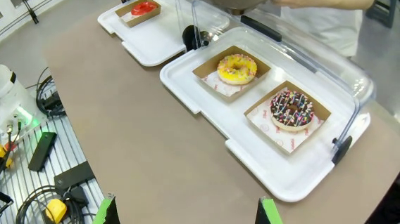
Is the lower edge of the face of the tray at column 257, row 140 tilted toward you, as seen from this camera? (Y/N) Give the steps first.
Normal (right, down, forward): x=-0.13, y=-0.61, z=-0.78
Result: Y
